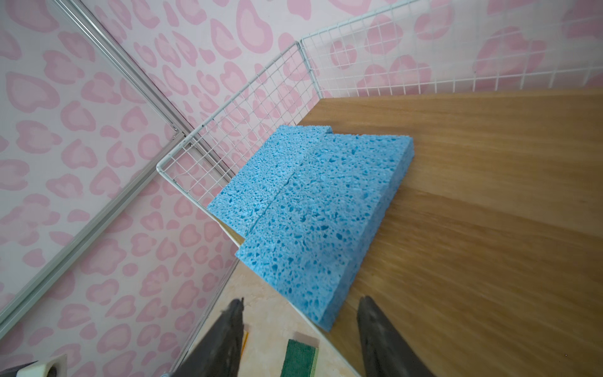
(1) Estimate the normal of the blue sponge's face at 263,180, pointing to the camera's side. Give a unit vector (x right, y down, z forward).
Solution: (-0.44, -0.64, -0.63)
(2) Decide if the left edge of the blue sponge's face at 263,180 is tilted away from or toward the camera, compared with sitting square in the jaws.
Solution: away from the camera
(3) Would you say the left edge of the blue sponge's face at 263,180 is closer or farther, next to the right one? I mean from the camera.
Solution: farther
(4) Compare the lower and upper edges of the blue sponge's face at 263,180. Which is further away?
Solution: the upper edge
